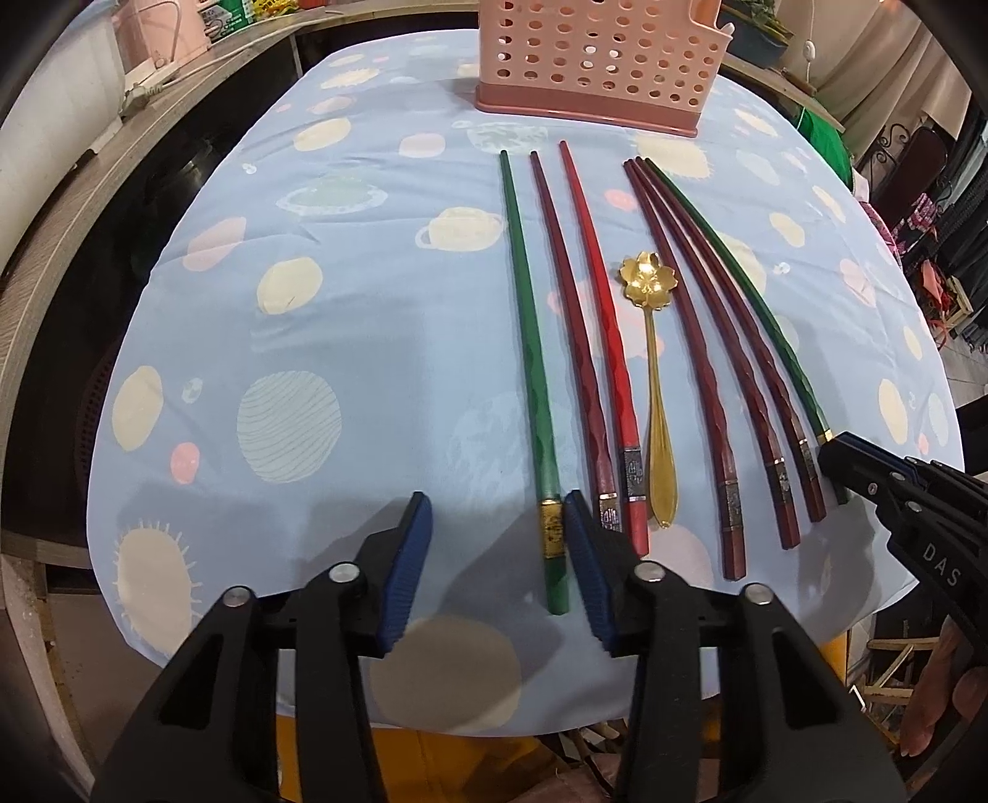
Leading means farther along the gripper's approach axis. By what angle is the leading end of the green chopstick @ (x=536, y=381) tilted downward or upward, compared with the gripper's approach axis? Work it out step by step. Ends: upper (x=502, y=150); lower (x=559, y=614)
Axis, lower to upper (right, down, forward): (-0.07, -0.93, 0.36)
Fingers: (-0.01, -0.27, 0.96)
Result: 54 degrees up
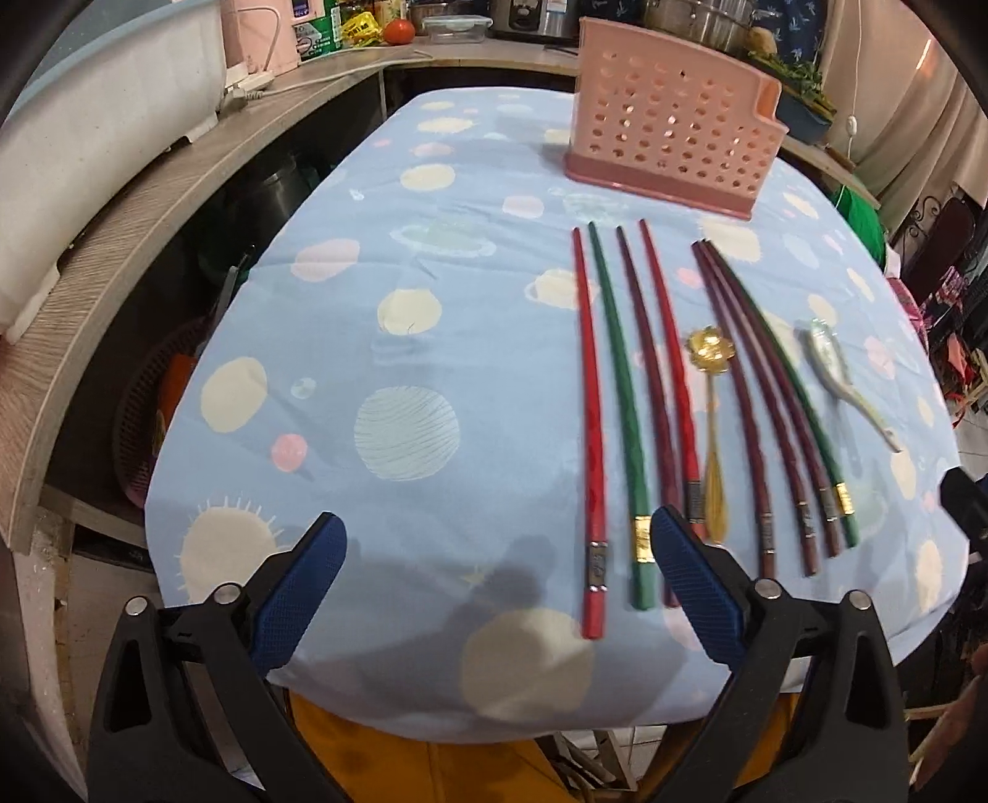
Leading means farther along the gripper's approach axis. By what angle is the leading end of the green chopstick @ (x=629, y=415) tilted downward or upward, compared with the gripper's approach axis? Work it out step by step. Ends: upper (x=590, y=222); lower (x=643, y=610)
Axis, lower to upper (right, down, forward): (0.04, -0.87, 0.49)
Fingers: (-0.01, -0.27, 0.96)
Result: 45 degrees up
